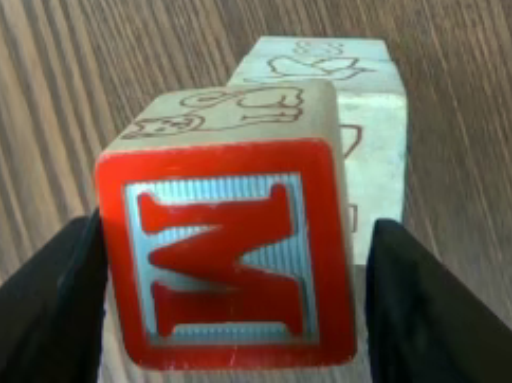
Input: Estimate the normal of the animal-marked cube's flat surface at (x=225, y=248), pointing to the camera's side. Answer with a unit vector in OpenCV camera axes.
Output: x=-0.07, y=0.41, z=-0.91
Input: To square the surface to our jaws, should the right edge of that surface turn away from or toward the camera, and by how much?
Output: turn it 5° away from the camera
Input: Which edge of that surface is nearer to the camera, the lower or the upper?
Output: upper
